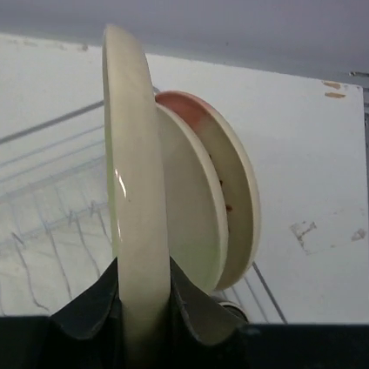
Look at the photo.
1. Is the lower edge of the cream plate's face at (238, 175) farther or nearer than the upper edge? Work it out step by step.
Normal (right, down, forward): (-0.79, 0.24, -0.57)
Result: Farther
